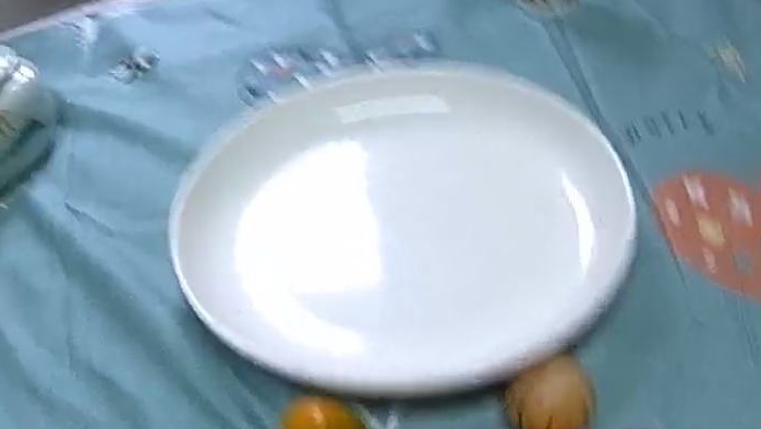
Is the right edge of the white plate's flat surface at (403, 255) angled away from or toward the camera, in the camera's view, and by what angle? toward by 4°
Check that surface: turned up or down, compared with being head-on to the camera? up
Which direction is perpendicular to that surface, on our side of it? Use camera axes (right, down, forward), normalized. [-0.08, -0.73, -0.68]
